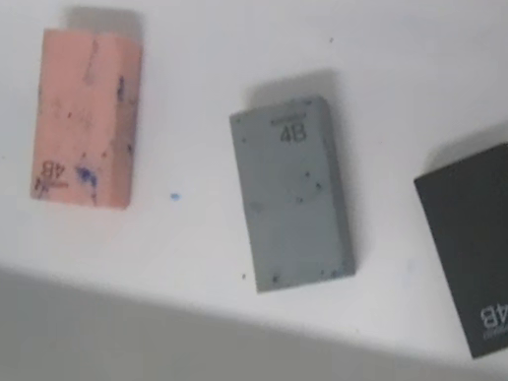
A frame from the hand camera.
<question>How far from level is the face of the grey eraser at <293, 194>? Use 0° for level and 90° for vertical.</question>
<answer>2°</answer>
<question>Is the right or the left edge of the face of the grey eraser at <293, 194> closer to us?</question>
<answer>The right edge</answer>
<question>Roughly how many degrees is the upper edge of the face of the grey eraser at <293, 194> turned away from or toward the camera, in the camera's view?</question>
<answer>Away from the camera by 2°</answer>
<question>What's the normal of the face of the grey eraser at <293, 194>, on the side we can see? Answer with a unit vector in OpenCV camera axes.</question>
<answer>x=-0.40, y=-0.03, z=-0.92</answer>
